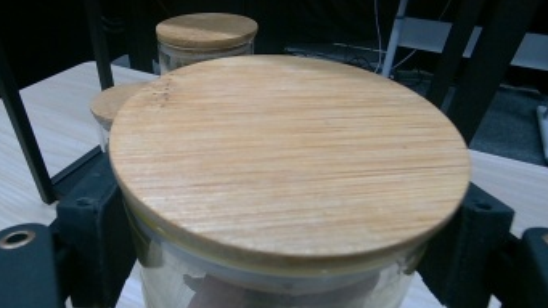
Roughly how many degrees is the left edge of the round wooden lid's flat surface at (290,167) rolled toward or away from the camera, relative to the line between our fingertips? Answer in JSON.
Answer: {"direction": "toward", "degrees": 1}
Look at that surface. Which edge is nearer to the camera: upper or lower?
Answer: Lower.
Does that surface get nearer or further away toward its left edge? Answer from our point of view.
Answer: Nearer.
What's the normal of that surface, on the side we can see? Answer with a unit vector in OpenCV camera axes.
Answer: (0.10, -0.76, -0.64)
